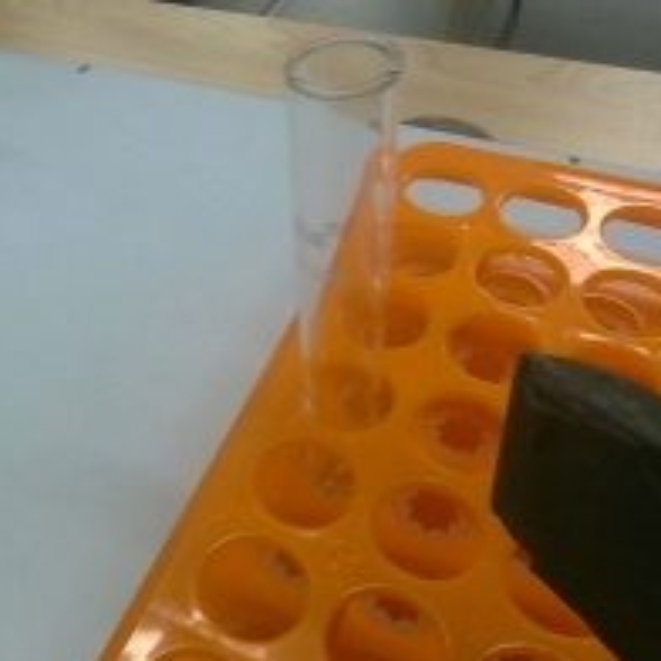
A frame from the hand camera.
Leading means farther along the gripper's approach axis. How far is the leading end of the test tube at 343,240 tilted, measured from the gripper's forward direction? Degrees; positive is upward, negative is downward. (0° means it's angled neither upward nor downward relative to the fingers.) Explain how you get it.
Ends: lower 339,426; upper 346,34
Axis, upper to lower (right, down, forward): (0.01, 0.66, 0.75)
Fingers: (-0.22, -0.20, 0.95)
Result: -54

